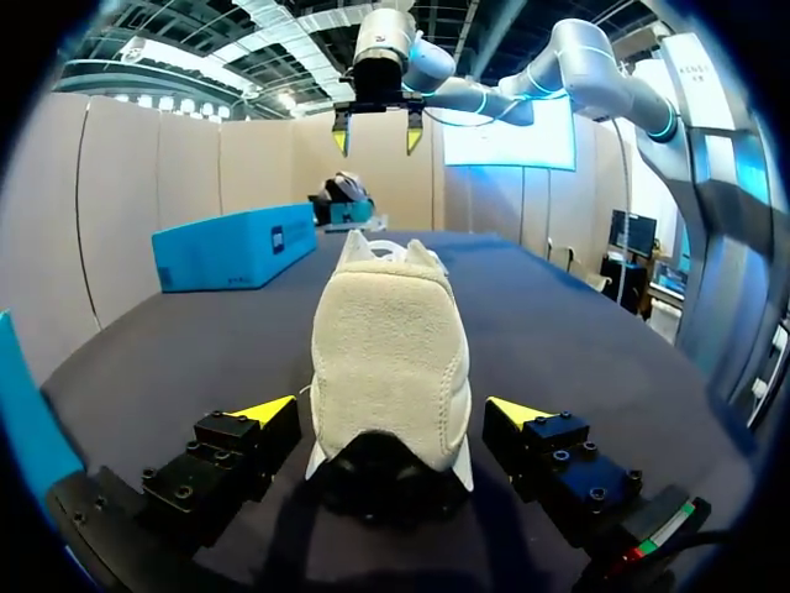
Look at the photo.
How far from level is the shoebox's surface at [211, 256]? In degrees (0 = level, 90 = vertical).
89°

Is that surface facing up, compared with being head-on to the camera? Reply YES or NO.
NO

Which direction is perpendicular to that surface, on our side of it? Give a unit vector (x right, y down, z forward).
(0.00, 0.39, -0.92)

